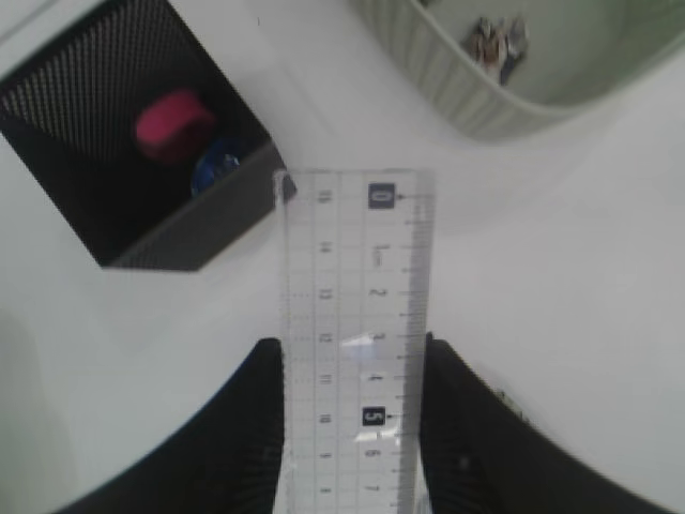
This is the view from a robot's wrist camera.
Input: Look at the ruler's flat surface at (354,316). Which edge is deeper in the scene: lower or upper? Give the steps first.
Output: Normal (right, down, forward): x=0.08, y=0.32, z=-0.94
Result: lower
